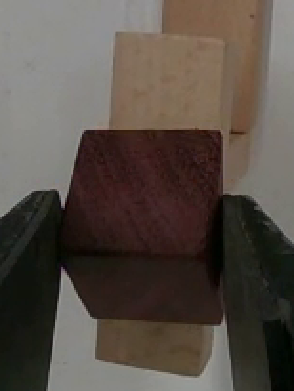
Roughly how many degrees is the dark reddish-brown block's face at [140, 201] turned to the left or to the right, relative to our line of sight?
to the left by 9 degrees
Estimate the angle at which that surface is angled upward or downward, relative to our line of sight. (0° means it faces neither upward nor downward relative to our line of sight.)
upward by 25 degrees
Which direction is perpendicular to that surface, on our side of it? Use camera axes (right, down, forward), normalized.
(-0.13, -0.42, -0.90)
